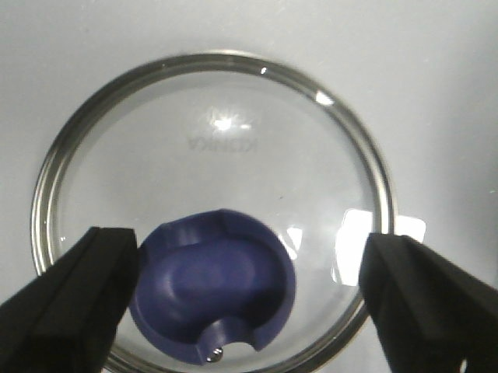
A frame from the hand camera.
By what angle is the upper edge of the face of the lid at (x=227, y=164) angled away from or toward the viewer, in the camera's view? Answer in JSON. {"direction": "toward", "degrees": 10}
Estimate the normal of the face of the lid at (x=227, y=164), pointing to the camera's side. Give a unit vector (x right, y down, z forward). x=0.03, y=0.22, z=-0.97
